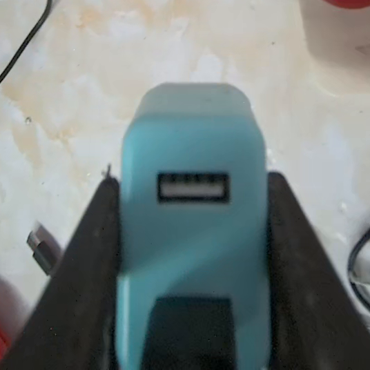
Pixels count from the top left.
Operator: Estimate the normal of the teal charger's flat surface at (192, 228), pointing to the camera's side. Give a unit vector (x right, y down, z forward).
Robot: x=-0.04, y=0.30, z=-0.95
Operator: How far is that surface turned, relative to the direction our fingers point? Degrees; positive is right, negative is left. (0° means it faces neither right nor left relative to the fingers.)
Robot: -2
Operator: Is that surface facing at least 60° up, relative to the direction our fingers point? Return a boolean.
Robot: False
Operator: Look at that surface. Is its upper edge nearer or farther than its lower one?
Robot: Nearer.
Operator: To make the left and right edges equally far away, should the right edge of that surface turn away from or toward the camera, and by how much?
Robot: Turn it away from the camera by 2°.
